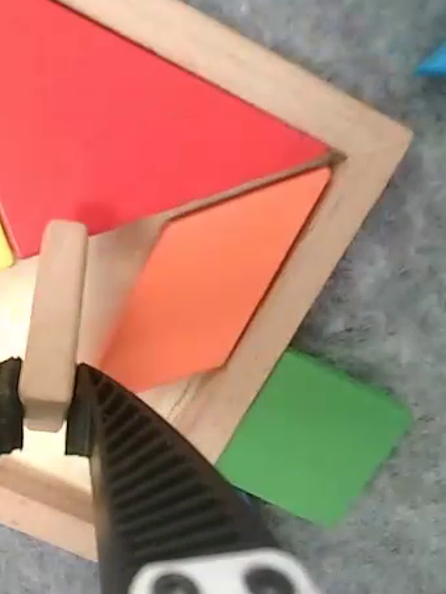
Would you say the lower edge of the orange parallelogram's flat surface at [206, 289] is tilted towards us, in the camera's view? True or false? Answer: False.
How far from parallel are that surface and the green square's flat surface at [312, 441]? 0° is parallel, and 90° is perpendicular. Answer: 0°.
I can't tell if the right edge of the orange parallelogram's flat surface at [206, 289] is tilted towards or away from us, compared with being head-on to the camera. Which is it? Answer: Away from us.
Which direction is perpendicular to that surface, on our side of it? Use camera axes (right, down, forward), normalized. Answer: (0.20, 0.27, -0.94)
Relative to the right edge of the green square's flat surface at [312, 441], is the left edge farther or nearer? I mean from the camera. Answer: Nearer.
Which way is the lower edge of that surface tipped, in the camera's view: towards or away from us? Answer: Away from us.
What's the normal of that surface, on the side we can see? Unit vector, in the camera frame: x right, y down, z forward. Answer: (0.20, 0.27, -0.94)
